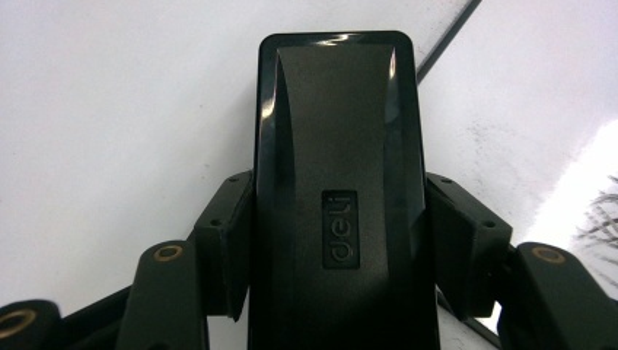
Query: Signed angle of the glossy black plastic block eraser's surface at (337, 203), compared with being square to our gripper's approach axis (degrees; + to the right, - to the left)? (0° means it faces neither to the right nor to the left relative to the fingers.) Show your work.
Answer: Normal (right, down, forward): x=-0.01, y=-0.27, z=-0.96
Fingers: x=0.00, y=-0.30, z=0.95
Result: -1
